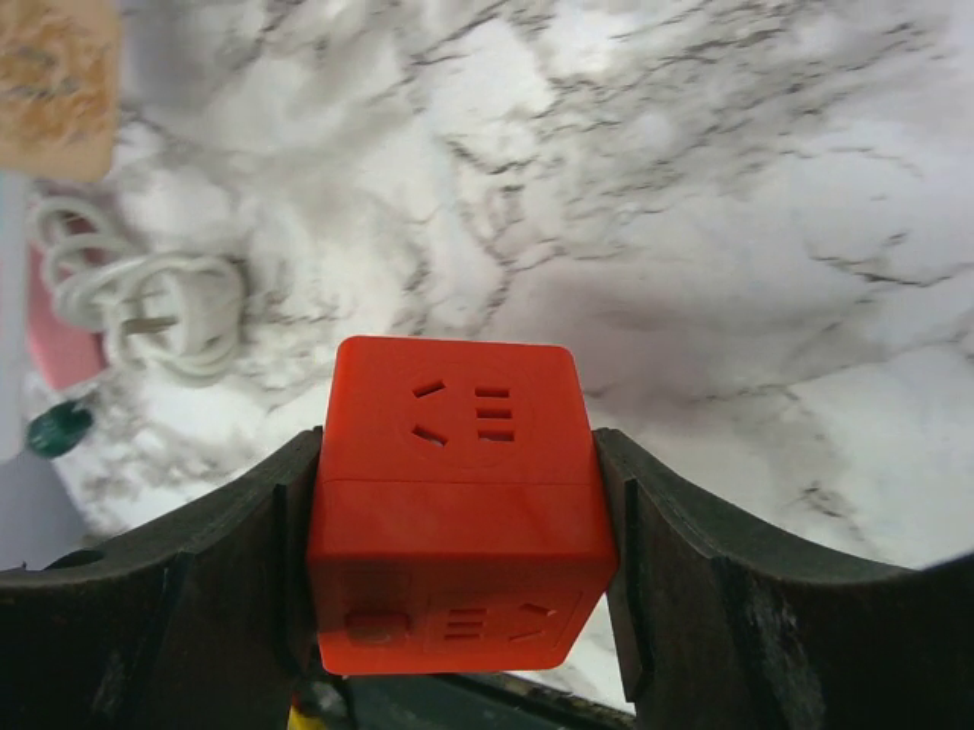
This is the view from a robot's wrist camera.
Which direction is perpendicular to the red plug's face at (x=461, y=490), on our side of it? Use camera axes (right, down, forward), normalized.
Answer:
(0.12, -0.72, -0.68)
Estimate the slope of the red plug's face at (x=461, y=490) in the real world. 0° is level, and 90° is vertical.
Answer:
81 degrees
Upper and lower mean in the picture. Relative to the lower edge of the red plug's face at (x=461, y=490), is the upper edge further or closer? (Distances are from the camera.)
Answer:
further
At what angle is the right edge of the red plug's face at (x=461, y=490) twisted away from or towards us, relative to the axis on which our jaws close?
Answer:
away from us by 8 degrees
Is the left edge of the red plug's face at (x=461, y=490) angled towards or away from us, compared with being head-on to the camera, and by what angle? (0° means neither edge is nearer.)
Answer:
towards us by 6 degrees
